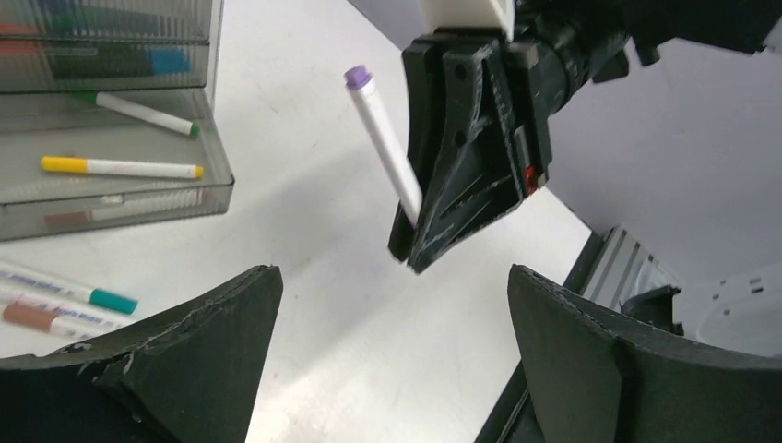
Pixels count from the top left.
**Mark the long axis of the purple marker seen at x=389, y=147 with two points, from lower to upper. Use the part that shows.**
x=423, y=222 and x=353, y=67

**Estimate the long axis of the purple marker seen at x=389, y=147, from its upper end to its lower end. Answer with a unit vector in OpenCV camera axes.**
(0.38, 0.74, 0.56)

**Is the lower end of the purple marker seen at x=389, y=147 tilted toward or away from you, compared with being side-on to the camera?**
Away

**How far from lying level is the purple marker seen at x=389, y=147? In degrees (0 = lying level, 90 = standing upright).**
41 deg

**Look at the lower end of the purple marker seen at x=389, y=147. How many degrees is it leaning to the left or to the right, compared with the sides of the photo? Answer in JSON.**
{"direction": "right", "degrees": 24}

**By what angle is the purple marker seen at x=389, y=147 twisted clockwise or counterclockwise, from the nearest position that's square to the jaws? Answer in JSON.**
{"direction": "CCW", "degrees": 22}

